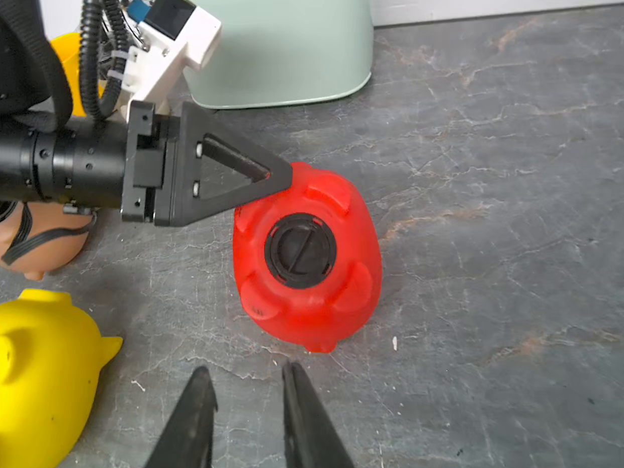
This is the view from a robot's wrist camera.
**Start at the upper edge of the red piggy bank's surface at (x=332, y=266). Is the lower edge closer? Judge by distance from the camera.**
Yep

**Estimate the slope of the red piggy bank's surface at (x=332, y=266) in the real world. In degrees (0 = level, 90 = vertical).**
13°

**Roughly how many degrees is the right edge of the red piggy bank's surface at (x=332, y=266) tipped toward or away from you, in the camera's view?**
1° toward me

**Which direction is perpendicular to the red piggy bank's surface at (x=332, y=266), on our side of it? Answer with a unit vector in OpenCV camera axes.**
x=-0.06, y=-0.28, z=-0.96

